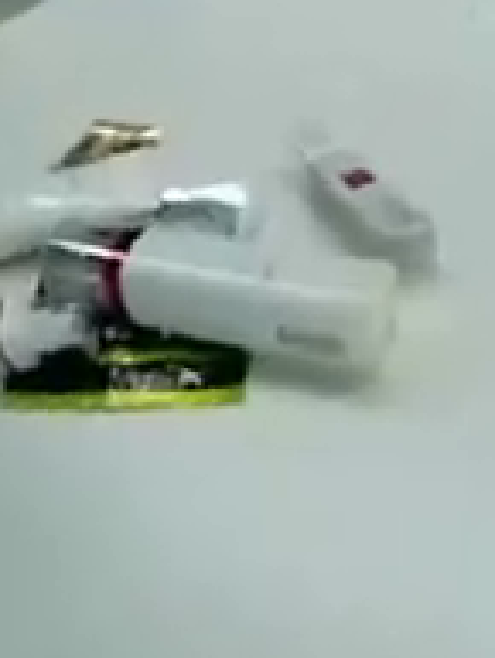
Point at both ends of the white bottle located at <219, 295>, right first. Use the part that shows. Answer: <393, 329> and <47, 254>
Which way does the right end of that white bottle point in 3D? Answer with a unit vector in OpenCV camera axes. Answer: [0.92, 0.20, -0.34]
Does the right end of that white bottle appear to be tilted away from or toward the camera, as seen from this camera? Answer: Toward
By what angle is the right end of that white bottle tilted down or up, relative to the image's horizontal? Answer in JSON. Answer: {"direction": "down", "degrees": 12}
